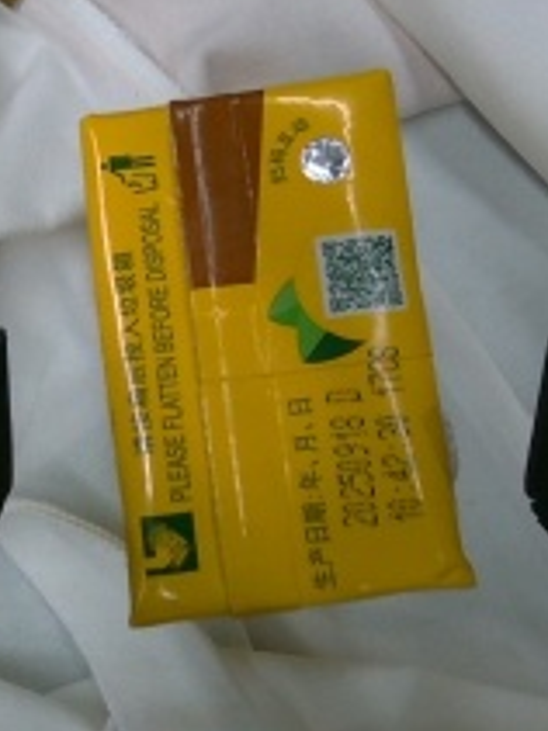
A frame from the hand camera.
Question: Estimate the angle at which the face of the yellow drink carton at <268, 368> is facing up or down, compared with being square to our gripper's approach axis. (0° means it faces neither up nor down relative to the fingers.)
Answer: up by 26 degrees

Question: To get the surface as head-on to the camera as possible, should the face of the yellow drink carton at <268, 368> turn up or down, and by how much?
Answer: turn it down by 4 degrees

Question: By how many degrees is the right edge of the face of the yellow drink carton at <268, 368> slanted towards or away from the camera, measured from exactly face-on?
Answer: away from the camera by 2 degrees

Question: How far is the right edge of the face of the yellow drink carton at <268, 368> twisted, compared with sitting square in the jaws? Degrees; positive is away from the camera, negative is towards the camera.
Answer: -4

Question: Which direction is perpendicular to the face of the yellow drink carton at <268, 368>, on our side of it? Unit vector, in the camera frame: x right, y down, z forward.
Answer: [0.04, -0.07, -1.00]

